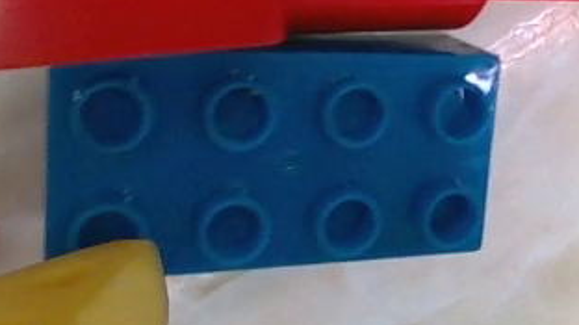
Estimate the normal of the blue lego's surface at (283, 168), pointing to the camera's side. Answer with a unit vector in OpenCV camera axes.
[0.22, 0.30, -0.93]
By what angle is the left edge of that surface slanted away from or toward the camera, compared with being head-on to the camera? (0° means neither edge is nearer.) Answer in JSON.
{"direction": "toward", "degrees": 13}
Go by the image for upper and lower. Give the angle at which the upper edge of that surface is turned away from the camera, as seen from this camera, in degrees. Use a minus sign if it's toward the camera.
-18
